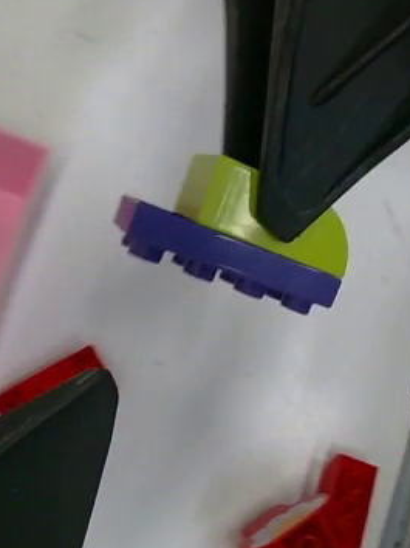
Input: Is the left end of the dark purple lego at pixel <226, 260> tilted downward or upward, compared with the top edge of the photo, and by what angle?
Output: 21 degrees up
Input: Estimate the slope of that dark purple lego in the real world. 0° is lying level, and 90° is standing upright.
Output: 4 degrees
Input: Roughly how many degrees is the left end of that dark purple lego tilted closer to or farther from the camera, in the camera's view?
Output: 19 degrees closer
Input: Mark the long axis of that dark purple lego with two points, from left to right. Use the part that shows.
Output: <115, 217> and <333, 302>
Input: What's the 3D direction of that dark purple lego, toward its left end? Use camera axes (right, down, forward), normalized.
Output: (-0.90, -0.33, -0.29)
